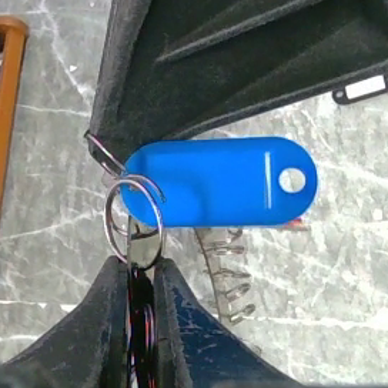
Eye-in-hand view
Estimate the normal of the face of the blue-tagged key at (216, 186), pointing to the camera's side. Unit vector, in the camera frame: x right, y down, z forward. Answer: x=-0.29, y=0.15, z=-0.95
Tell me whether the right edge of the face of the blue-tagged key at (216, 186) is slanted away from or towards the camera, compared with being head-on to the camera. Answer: towards
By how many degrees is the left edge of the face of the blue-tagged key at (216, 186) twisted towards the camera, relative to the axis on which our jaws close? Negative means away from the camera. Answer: -20
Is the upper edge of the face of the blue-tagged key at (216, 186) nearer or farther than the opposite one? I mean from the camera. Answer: nearer
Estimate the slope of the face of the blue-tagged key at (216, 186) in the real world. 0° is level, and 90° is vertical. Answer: 23°
